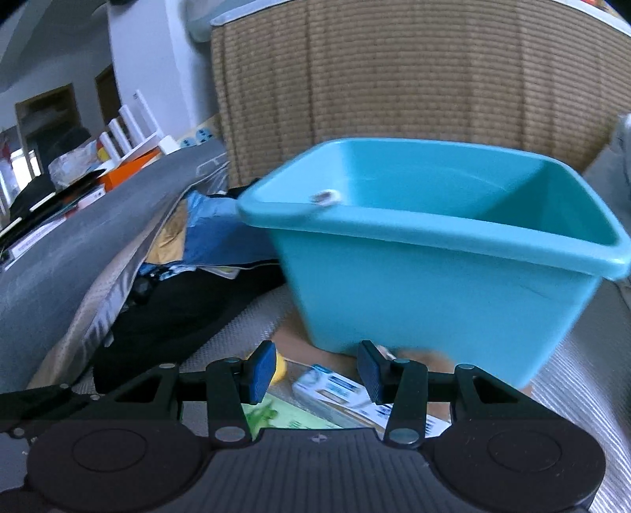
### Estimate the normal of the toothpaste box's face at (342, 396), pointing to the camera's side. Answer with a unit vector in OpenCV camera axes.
[-0.17, -0.83, -0.52]

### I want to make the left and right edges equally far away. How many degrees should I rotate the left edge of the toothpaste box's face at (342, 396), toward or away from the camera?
Turn it 7 degrees toward the camera

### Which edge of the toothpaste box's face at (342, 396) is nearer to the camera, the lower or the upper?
Lower

